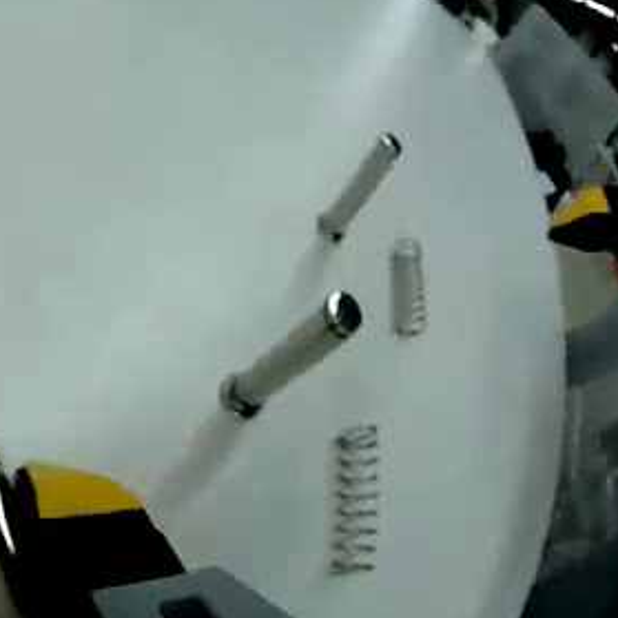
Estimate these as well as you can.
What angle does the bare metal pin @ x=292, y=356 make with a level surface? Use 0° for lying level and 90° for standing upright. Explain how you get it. Ends: right x=356, y=302; left x=224, y=406
Axis, left to right (right, down, forward): [0.58, -0.49, -0.65]
Up: [0.56, -0.49, -0.67]
Result: 89°
